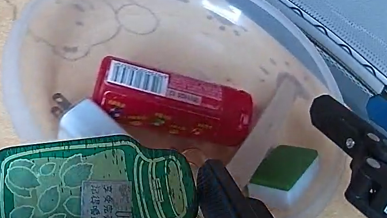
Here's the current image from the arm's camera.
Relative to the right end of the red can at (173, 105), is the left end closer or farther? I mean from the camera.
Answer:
closer
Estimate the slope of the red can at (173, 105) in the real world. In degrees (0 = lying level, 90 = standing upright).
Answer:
2°
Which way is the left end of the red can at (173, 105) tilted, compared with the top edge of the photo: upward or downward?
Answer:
upward
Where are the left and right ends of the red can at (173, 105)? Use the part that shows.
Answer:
(93, 85) and (252, 124)
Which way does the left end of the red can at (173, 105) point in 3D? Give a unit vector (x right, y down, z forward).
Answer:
x=-0.93, y=-0.23, z=-0.29
